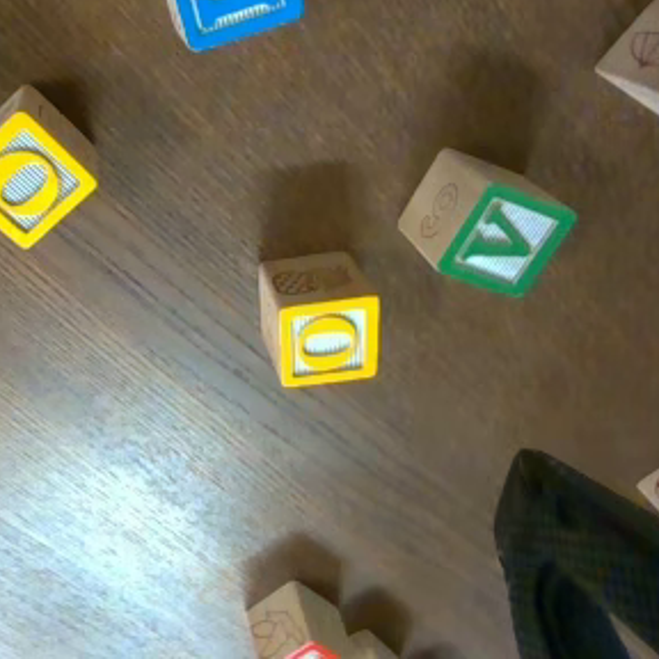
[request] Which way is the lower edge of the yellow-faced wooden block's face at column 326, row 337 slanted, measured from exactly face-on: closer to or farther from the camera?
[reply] farther
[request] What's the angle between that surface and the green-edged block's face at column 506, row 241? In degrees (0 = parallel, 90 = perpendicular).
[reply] 1 deg
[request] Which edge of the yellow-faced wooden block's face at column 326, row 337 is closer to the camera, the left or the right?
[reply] left
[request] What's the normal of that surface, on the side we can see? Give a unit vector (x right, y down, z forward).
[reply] [0.28, 0.54, -0.79]
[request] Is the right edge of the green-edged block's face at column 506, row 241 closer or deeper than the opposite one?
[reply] deeper
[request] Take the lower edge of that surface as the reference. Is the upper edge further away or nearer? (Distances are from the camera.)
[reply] nearer
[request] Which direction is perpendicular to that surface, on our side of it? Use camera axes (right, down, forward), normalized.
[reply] [0.27, 0.53, -0.80]
